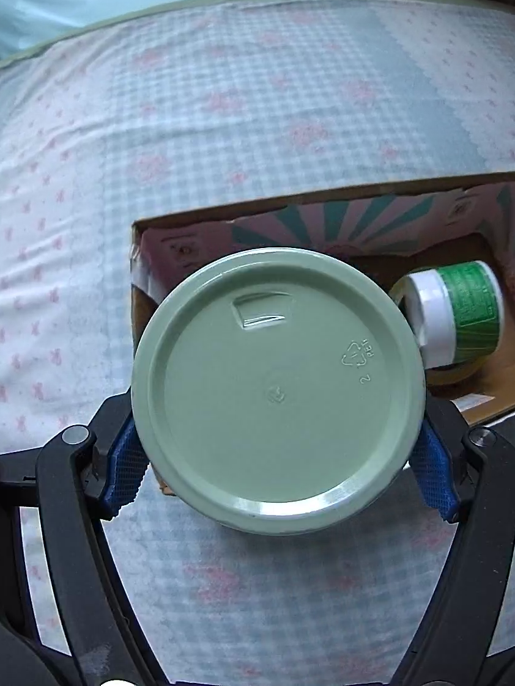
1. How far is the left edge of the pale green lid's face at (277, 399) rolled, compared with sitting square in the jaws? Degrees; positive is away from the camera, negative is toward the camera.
1
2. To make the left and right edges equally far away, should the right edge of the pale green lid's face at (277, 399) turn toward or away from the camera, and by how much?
turn it 1° away from the camera
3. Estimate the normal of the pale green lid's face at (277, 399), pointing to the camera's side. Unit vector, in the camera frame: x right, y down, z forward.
[-0.07, -0.11, -0.99]
